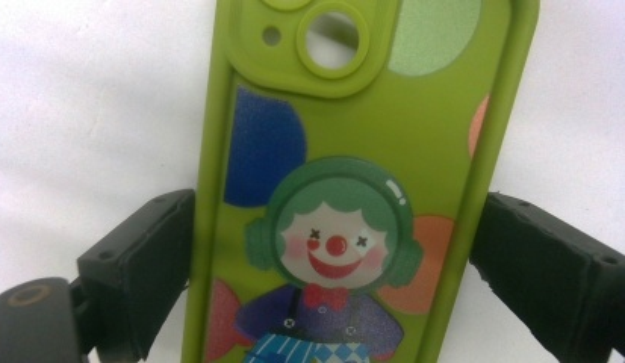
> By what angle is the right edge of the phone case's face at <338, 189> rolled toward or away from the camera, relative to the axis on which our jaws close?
1 deg away from the camera.
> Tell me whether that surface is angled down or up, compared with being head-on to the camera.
Down.
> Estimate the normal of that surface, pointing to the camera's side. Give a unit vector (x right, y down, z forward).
(0.05, 0.22, -0.97)
